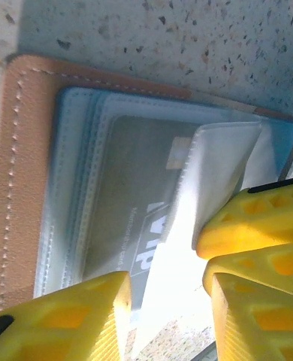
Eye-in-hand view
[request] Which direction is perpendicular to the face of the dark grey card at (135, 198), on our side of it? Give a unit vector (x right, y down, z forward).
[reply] (0.56, 0.42, -0.71)
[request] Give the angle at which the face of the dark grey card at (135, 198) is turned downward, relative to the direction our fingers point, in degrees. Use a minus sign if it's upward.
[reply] 5
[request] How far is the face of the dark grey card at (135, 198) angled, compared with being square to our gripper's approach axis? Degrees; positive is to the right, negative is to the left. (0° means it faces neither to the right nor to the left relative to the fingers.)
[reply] 39
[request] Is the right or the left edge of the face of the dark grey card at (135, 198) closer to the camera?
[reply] The left edge
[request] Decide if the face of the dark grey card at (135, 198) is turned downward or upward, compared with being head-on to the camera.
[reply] Downward
